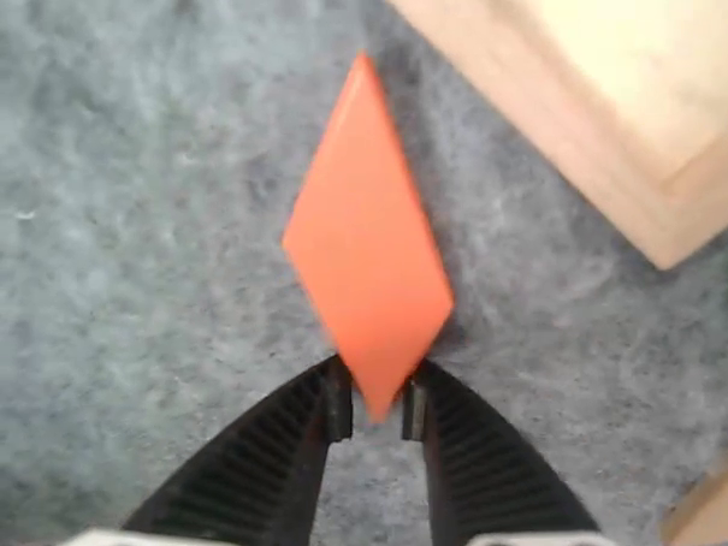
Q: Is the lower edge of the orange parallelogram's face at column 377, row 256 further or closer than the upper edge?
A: further
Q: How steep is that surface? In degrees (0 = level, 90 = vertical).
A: 3 degrees
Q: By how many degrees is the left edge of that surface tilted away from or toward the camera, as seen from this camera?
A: 6 degrees away
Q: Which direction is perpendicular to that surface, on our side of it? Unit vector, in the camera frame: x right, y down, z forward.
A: (-0.12, 0.48, -0.87)
